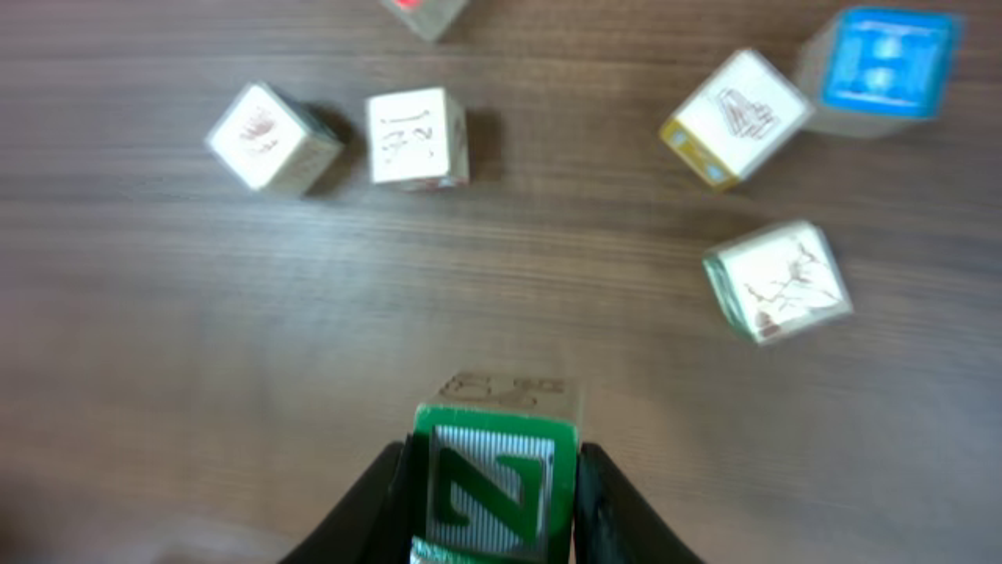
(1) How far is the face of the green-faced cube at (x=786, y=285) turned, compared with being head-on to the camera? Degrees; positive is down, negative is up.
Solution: 6
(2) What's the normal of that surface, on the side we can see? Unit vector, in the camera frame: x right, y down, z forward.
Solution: (-0.18, 0.09, -0.98)
